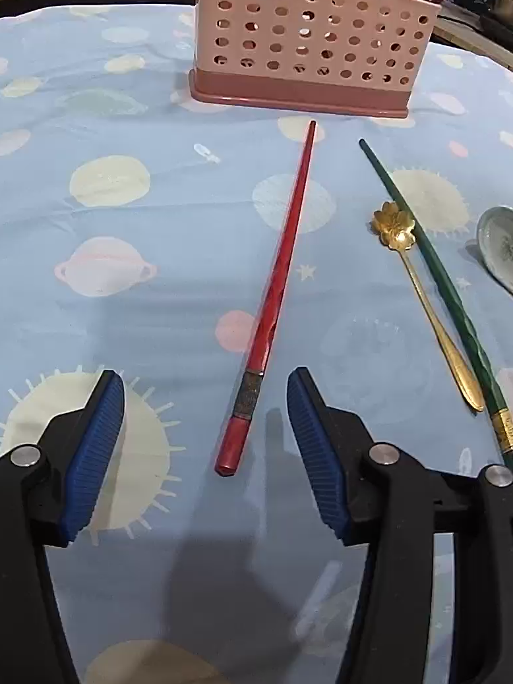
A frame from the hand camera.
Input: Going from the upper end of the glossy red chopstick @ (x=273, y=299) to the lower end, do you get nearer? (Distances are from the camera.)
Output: Yes
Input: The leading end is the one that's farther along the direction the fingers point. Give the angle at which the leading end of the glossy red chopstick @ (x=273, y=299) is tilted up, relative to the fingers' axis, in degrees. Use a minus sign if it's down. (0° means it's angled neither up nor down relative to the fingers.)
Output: 34
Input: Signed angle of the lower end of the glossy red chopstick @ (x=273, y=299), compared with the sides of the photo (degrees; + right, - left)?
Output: -14
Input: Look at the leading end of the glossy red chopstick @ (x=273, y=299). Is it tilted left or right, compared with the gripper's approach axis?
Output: Right
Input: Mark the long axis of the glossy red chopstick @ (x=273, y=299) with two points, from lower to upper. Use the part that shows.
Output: (x=223, y=476) and (x=312, y=120)
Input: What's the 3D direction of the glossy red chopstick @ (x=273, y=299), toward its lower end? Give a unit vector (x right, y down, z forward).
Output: (-0.22, 0.83, -0.52)
